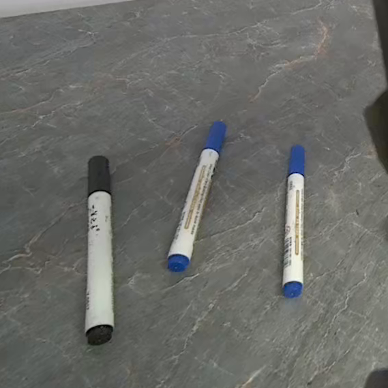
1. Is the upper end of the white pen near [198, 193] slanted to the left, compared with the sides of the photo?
no
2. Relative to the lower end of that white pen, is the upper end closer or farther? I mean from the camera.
farther
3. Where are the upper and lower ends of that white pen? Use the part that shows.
[220, 121] and [174, 271]
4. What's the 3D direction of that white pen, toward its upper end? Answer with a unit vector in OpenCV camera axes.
(0.21, -0.75, 0.63)
